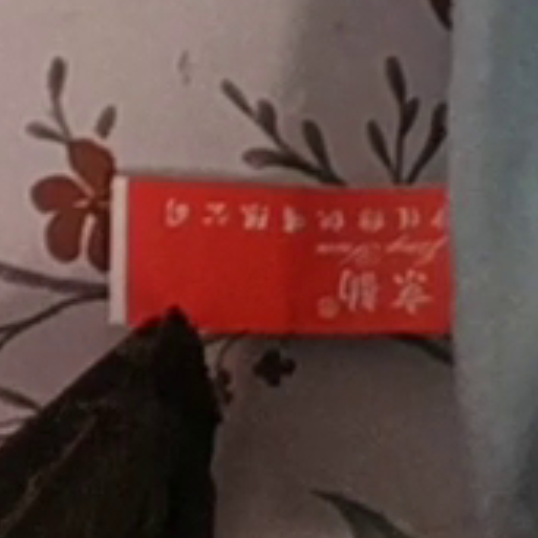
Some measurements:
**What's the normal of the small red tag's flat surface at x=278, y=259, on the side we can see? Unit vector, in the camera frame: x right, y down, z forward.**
[0.10, 0.10, -0.99]

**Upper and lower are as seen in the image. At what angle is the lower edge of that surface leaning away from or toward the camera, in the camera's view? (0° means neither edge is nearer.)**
away by 5 deg

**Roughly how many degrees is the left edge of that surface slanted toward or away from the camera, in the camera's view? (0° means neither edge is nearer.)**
toward by 6 deg

